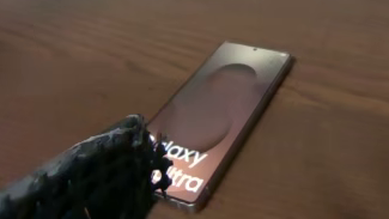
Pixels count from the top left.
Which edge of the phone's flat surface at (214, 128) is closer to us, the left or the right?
the right edge
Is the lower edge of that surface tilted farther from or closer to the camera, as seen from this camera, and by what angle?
44° closer to the camera
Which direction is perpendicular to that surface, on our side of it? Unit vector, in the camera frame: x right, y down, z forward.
(-0.27, -0.71, -0.66)
